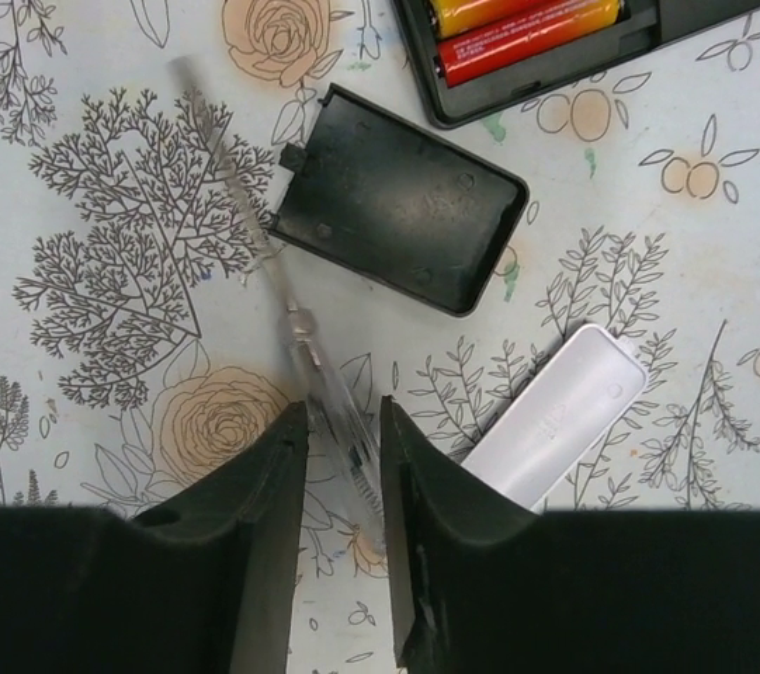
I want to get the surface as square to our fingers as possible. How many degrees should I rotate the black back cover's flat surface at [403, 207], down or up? turn it down by 39°
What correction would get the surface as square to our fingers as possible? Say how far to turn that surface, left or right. turn it left by 3°
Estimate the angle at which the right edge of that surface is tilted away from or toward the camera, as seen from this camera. away from the camera by 8°
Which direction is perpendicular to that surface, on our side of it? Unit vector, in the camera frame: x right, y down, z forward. (0.09, 0.18, -0.98)
